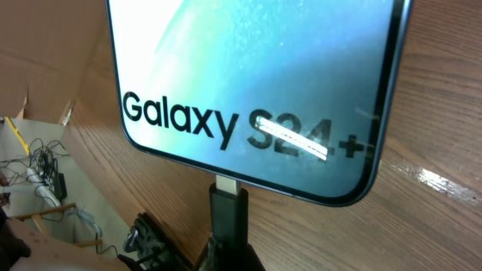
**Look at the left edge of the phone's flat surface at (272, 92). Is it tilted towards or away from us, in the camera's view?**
away

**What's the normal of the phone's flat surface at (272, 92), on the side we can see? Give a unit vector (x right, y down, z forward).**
(-0.42, 0.23, -0.88)

